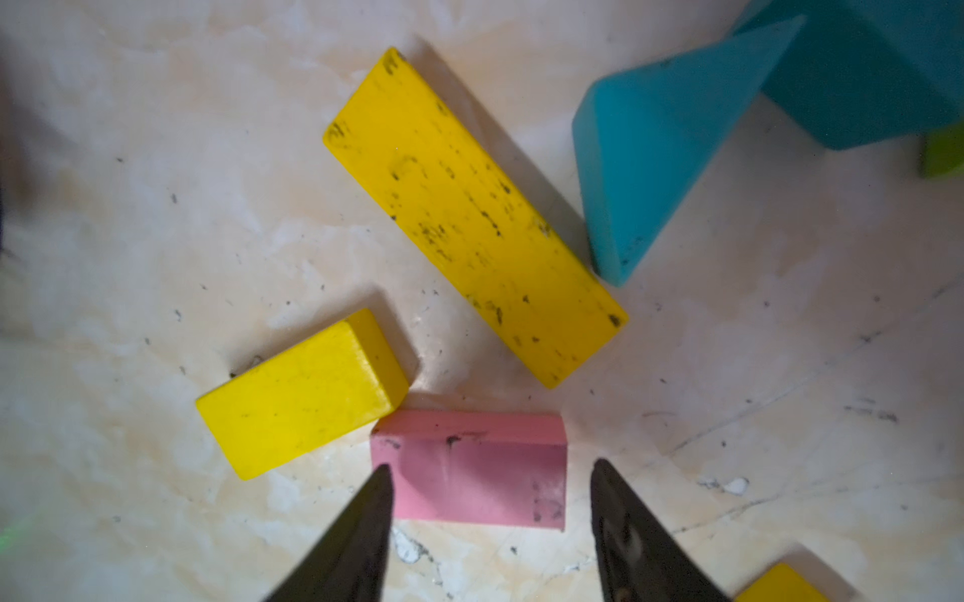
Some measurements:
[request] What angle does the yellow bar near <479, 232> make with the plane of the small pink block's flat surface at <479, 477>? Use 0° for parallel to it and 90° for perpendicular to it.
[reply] 0°
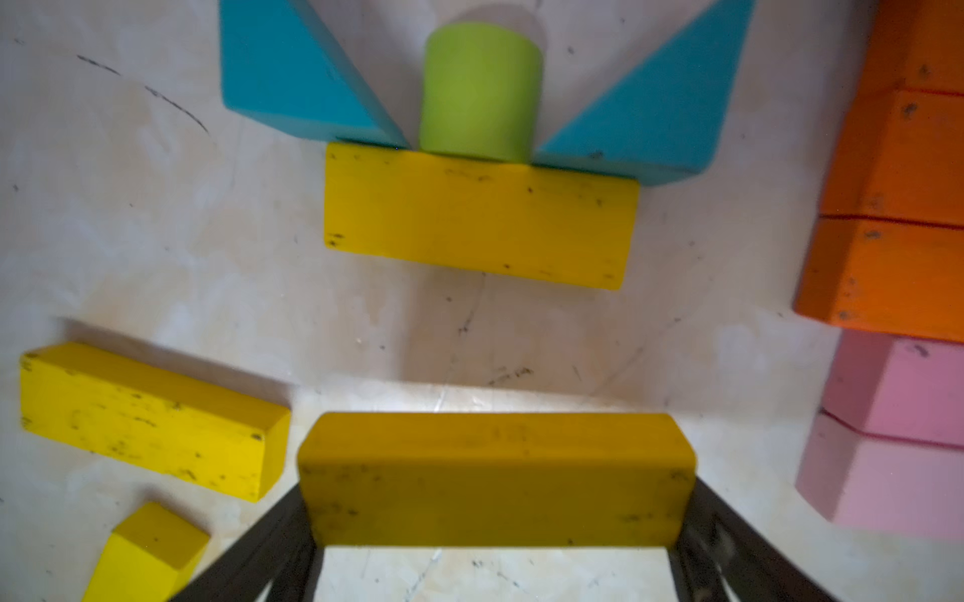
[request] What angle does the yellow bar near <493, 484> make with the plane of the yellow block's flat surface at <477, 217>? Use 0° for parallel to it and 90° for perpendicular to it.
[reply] 3°
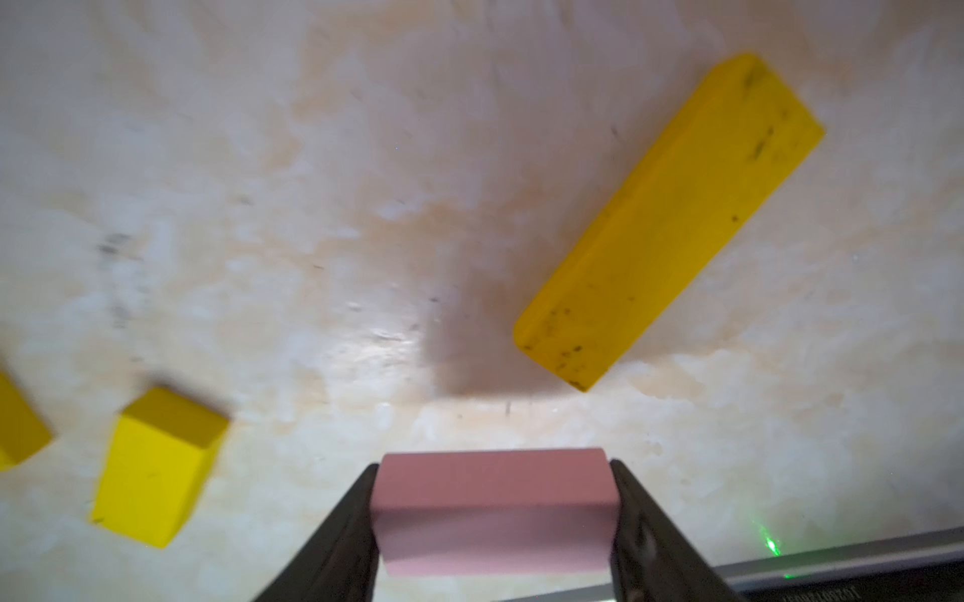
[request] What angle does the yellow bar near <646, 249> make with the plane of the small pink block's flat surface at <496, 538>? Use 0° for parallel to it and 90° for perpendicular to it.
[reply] 1°
